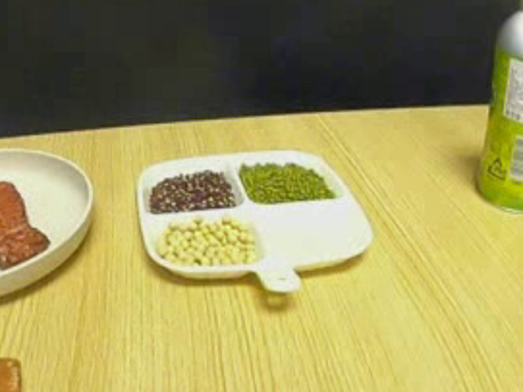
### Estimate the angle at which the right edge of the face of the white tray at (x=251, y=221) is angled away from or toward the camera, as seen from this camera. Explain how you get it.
Normal (right, down, forward): (0.04, -0.85, -0.52)
Result: away by 4°

